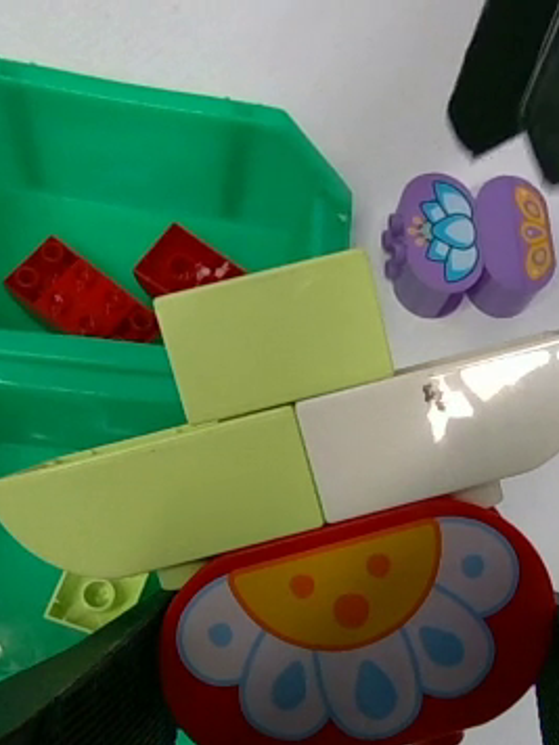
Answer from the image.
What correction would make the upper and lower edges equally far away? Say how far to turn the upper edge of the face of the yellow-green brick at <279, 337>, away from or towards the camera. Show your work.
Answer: Normal (right, down, forward): (-0.05, 0.09, -0.99)
Result: turn it away from the camera by 3 degrees
